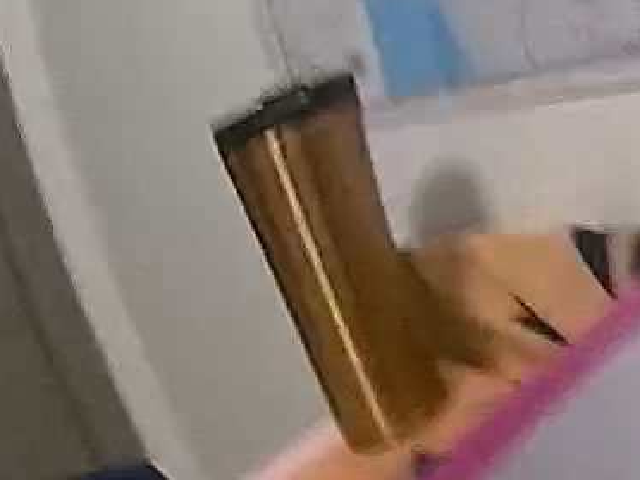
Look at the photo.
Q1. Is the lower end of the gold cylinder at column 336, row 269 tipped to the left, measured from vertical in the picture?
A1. No

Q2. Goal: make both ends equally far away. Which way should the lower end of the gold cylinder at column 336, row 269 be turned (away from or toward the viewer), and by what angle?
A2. Turn it toward the viewer by 16 degrees

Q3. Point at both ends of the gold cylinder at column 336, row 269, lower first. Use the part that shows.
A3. column 408, row 439 and column 274, row 95

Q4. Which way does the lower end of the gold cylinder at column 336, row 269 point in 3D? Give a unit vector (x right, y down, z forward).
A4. (0.38, 0.89, 0.23)

